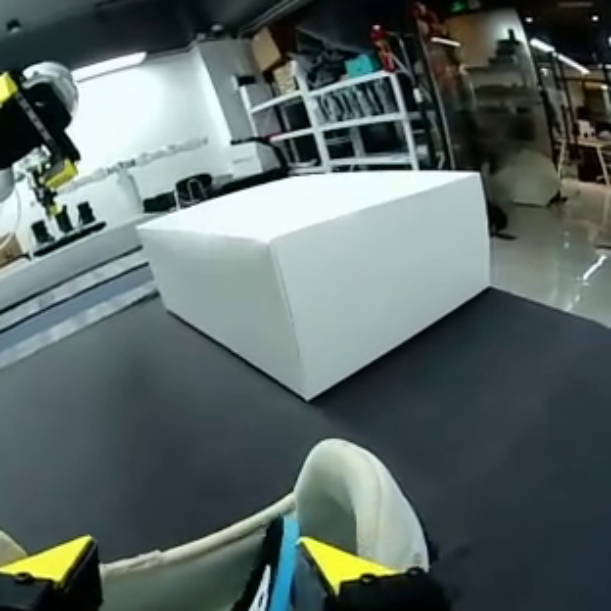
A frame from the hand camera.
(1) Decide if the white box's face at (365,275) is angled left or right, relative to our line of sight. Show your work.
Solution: Normal (right, down, forward): x=0.60, y=0.25, z=-0.76
Result: Right
